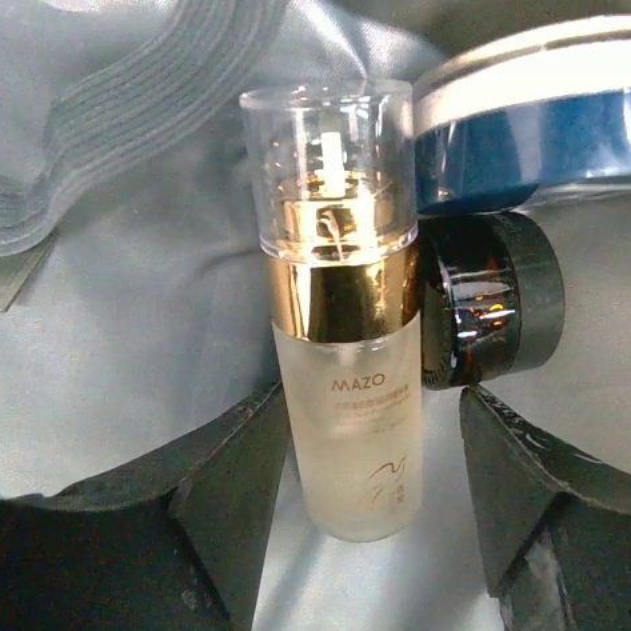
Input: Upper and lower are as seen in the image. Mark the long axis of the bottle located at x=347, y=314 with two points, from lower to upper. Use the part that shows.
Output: x=372, y=540 and x=321, y=83
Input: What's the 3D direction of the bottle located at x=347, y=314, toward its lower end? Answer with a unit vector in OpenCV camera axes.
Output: x=0.13, y=0.89, z=0.43
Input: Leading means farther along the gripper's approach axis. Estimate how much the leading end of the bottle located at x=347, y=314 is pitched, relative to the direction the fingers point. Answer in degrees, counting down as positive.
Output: -68
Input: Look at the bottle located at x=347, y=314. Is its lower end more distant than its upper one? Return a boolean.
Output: true
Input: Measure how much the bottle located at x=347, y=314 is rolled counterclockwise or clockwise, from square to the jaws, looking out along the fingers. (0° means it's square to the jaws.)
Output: 5° counterclockwise
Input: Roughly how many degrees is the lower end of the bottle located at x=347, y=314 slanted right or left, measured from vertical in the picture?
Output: 6° right
